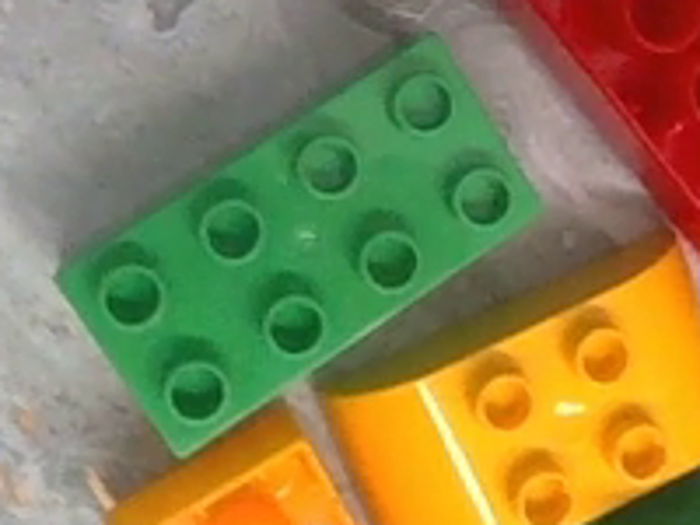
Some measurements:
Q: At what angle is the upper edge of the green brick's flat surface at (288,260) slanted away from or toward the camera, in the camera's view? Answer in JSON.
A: {"direction": "toward", "degrees": 7}
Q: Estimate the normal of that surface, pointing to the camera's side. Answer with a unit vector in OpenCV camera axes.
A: x=0.14, y=0.12, z=-0.98
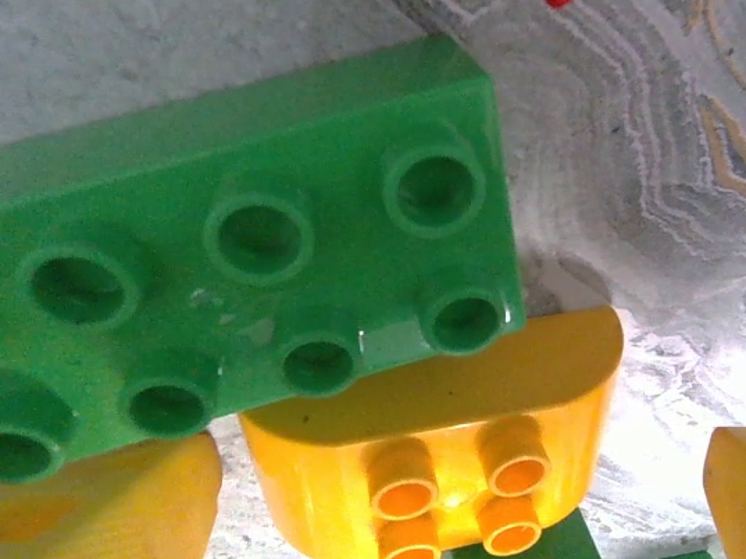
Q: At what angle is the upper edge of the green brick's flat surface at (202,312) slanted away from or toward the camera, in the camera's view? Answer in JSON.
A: {"direction": "toward", "degrees": 36}
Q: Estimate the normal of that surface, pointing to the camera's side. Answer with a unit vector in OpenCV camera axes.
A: x=0.09, y=0.53, z=-0.84
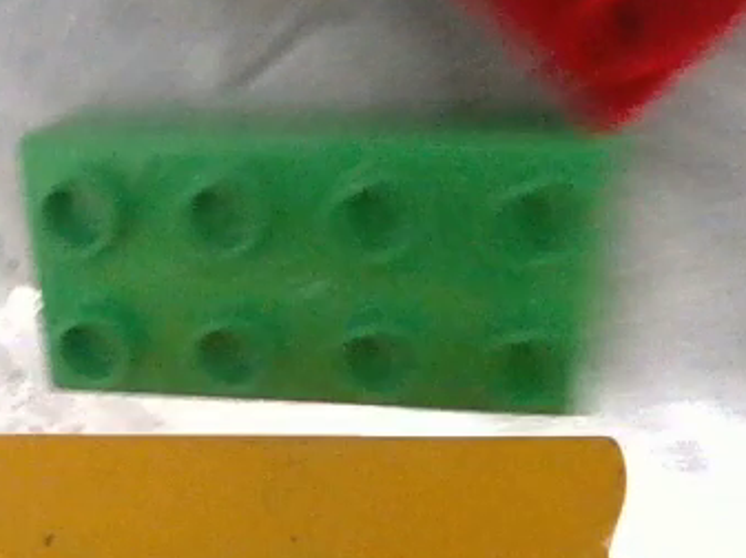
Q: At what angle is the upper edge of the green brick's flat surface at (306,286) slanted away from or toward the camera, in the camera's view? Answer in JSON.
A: {"direction": "toward", "degrees": 21}
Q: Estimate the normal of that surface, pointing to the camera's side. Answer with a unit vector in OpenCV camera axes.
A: x=-0.05, y=0.35, z=-0.94
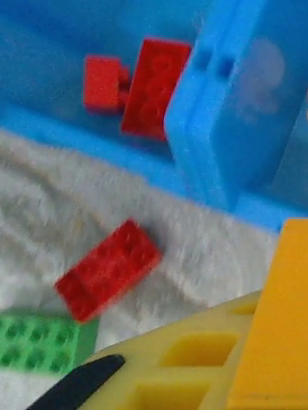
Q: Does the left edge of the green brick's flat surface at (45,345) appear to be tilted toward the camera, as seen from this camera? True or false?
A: False
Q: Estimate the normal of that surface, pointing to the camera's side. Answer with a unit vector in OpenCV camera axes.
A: x=-0.43, y=-0.10, z=-0.90
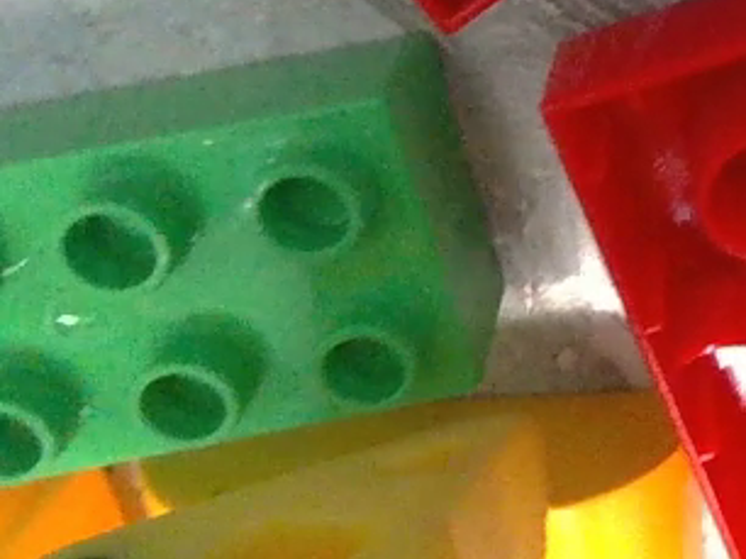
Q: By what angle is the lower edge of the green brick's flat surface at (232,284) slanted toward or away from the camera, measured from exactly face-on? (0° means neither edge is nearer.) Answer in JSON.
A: {"direction": "away", "degrees": 29}
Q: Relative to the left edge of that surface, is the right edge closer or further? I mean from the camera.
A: Closer
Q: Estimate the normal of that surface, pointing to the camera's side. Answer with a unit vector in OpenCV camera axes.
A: x=-0.23, y=0.46, z=-0.86
